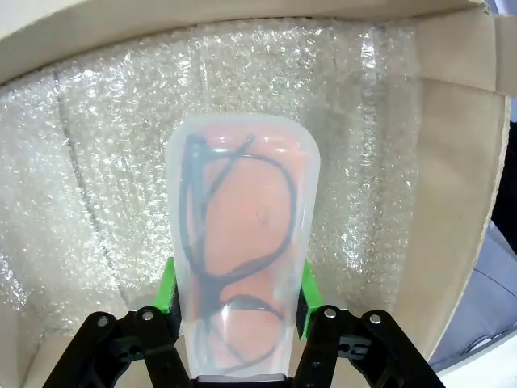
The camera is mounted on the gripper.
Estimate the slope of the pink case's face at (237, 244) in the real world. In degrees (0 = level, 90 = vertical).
14 deg
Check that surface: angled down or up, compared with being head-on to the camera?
Down
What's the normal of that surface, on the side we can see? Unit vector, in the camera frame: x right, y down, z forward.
x=0.05, y=0.21, z=-0.98
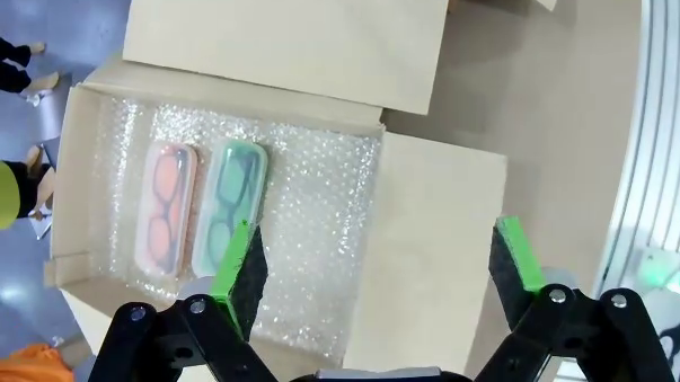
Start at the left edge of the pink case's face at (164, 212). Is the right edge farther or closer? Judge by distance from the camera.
Closer
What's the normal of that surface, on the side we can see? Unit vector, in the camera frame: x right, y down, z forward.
x=-0.20, y=0.04, z=-0.98
